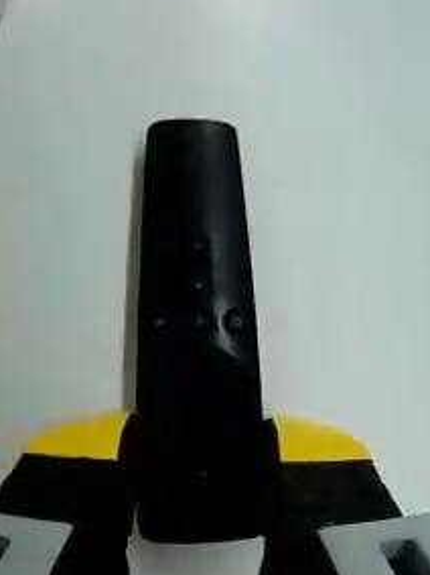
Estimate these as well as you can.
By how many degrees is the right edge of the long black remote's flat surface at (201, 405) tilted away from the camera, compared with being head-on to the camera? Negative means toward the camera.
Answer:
1
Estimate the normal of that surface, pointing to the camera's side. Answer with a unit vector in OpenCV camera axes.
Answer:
(0.04, -0.40, -0.92)
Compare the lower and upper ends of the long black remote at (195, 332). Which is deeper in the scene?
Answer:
Upper.
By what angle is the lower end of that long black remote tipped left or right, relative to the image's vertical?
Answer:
Right by 2°.
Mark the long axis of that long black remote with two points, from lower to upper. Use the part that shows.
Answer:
(203, 541) and (188, 119)
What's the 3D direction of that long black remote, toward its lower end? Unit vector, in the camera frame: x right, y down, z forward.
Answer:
(0.05, 0.92, -0.39)
